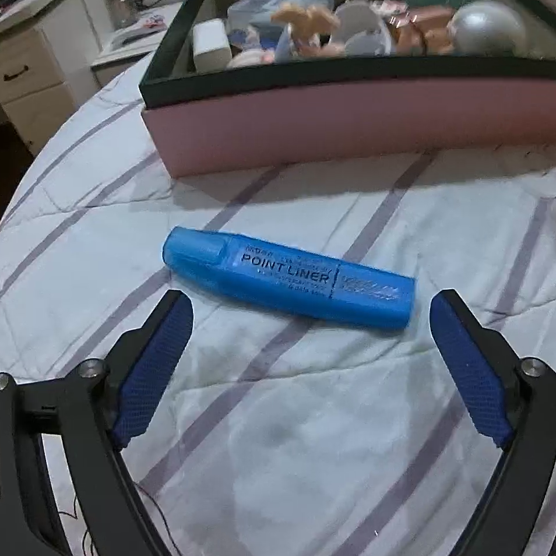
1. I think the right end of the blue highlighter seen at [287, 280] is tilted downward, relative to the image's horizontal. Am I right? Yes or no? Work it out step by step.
Ends: right [413, 309]; left [163, 244]
Result: yes
